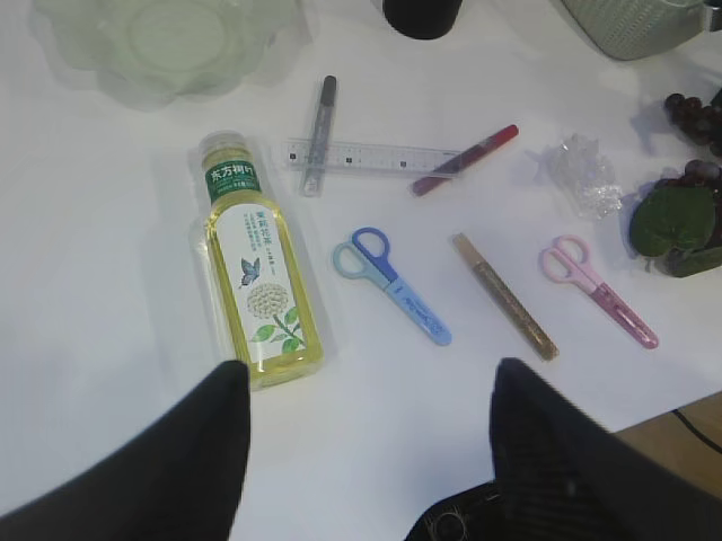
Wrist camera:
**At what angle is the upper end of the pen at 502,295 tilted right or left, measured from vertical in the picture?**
39 degrees left

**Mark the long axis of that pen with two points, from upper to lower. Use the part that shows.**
455,235 and 553,358

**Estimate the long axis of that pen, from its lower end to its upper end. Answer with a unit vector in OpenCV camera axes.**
x=-0.58, y=-0.79, z=0.19

